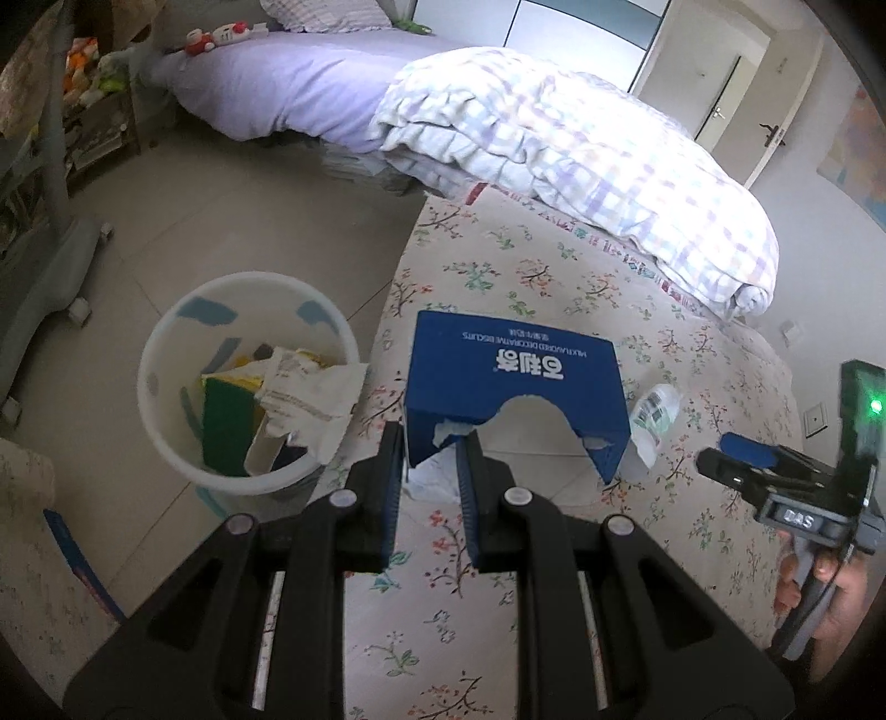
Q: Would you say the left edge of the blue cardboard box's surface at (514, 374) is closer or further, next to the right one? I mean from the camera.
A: Closer.
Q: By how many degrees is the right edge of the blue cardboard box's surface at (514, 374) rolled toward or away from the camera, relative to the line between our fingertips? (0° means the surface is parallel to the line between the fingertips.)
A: Away by 4 deg.
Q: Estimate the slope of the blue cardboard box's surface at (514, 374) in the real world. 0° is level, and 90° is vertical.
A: 9 deg.
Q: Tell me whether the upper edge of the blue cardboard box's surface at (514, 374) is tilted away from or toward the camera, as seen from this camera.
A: Away.
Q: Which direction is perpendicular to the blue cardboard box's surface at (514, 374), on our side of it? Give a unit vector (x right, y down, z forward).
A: x=0.12, y=-0.56, z=-0.82
